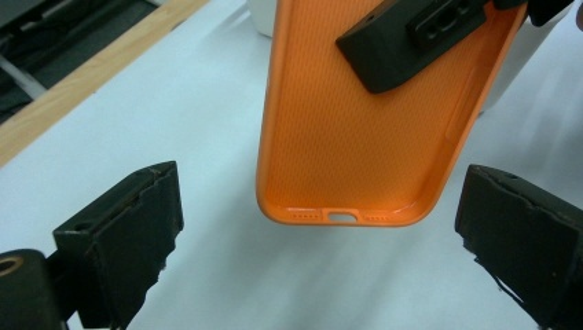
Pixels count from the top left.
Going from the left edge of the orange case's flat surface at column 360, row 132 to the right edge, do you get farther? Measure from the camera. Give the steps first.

Normal (right, down, forward): (0.12, 0.45, -0.89)
Result: Yes.

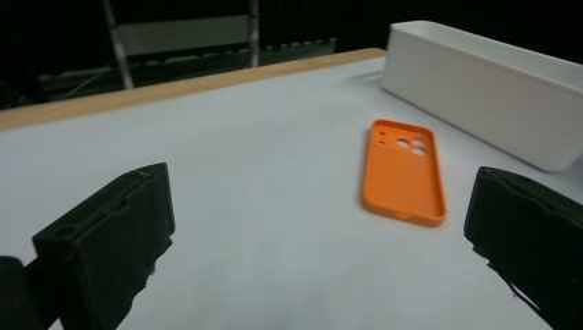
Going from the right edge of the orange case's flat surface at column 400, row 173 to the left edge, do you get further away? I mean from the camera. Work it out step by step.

Normal (right, down, forward): (0.08, -0.77, -0.64)
Result: No.

